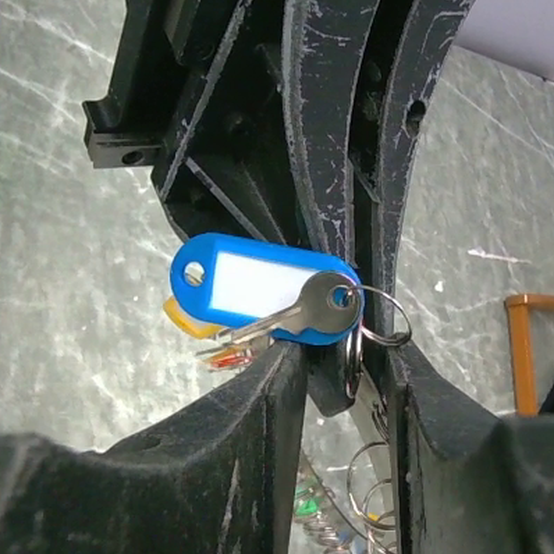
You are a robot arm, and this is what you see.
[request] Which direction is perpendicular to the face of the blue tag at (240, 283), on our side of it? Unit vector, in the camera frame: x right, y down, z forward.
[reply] [-0.23, 0.13, -0.96]
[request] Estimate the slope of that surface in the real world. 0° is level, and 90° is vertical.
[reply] 40°.
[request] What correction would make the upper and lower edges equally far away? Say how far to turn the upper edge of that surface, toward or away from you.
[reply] Turn it 8° away from me.
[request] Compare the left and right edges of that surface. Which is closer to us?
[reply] Right.
